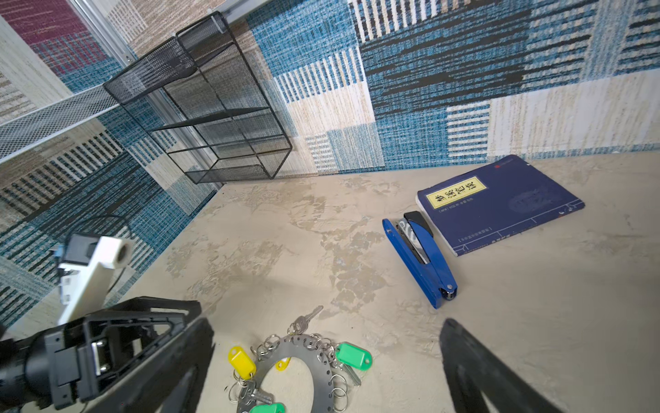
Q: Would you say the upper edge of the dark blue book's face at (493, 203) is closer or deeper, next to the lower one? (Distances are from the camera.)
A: deeper
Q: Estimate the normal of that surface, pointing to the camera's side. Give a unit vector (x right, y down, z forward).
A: (-0.33, -0.65, -0.68)
